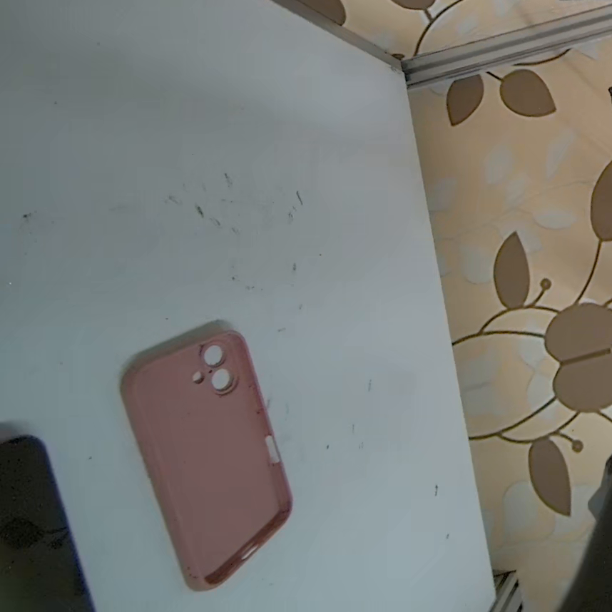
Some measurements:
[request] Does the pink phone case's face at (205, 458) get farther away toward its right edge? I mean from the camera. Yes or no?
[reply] Yes.
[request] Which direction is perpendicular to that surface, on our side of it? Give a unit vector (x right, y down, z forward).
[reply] (0.74, -0.18, -0.65)
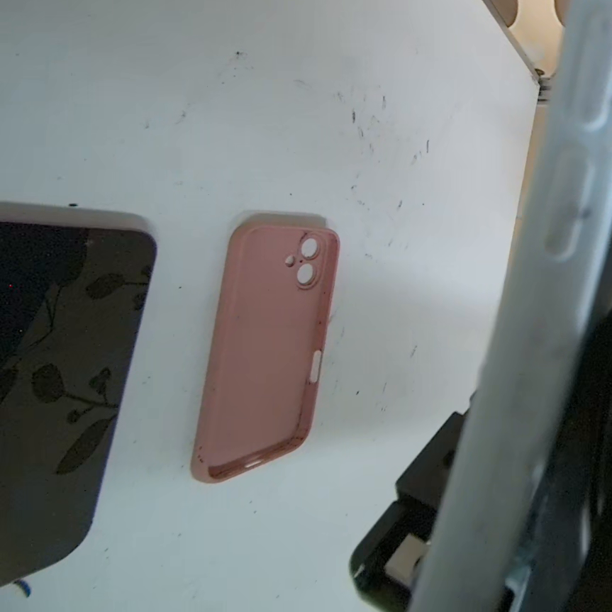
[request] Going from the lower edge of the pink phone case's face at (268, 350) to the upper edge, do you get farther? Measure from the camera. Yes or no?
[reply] No.
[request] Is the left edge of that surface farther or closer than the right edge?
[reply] Closer.
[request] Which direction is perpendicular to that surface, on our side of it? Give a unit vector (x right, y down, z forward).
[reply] (0.72, 0.12, -0.69)
